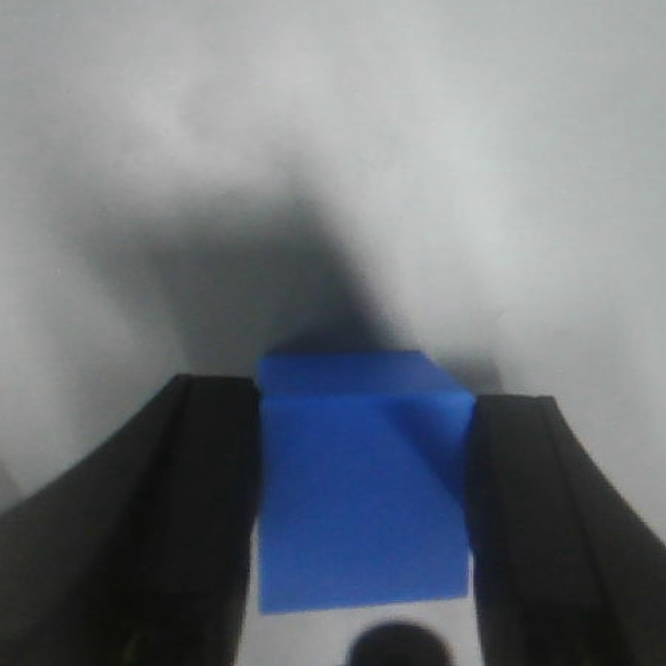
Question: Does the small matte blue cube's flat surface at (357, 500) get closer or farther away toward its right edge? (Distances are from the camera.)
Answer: farther away

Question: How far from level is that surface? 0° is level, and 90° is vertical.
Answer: 4 deg

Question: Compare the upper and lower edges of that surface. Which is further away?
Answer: the lower edge

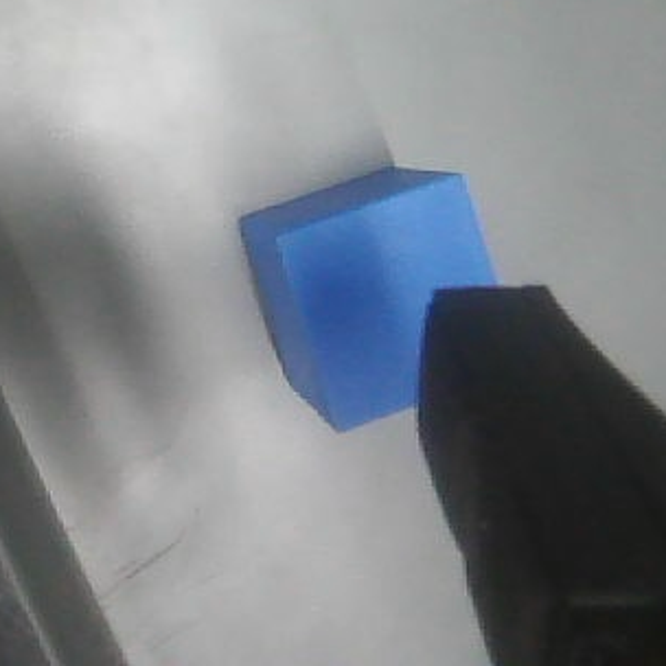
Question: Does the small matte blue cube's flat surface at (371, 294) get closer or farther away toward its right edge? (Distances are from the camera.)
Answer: farther away

